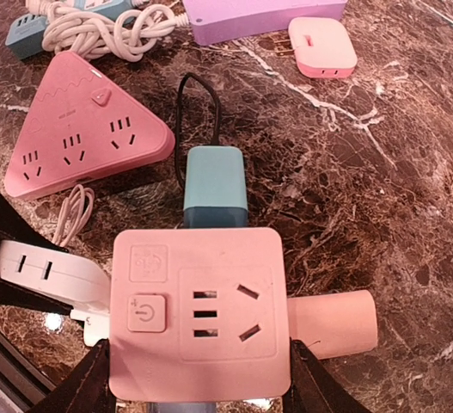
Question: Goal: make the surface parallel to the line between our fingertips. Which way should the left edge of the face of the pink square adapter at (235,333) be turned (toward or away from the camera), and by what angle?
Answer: turn it away from the camera by 1 deg

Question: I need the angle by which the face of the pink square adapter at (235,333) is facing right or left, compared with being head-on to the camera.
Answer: right by 7 deg

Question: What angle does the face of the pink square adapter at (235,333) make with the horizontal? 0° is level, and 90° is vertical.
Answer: 15 deg

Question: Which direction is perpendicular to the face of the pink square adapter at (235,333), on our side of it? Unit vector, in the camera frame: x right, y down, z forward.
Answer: [0.08, -0.42, -0.91]

